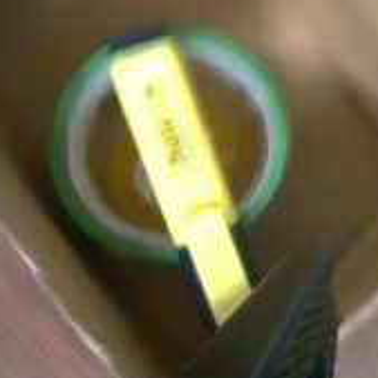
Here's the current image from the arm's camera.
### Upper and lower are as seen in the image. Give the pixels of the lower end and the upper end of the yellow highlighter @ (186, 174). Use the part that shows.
(235, 318) and (138, 35)

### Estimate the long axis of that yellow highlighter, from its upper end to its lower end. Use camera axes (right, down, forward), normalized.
x=0.34, y=0.94, z=0.00

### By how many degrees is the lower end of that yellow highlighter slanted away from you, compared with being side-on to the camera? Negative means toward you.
-1

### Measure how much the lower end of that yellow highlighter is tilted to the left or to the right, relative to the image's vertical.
To the right by 19°

